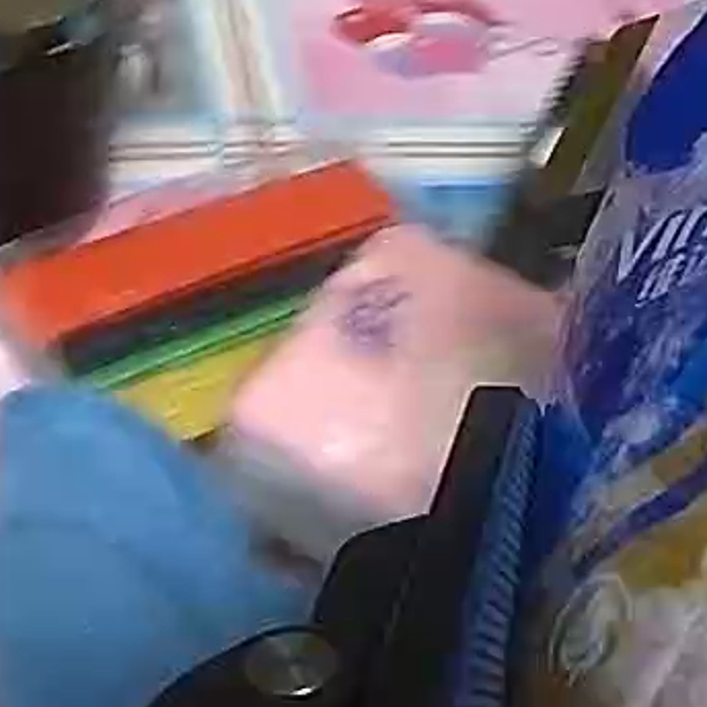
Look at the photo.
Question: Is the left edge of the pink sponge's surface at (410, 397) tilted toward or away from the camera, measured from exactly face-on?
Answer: Toward the camera.

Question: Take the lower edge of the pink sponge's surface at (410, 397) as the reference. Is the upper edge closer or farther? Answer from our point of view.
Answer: Farther.

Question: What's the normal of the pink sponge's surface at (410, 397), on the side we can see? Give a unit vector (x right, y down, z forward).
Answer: (0.09, -0.65, -0.76)

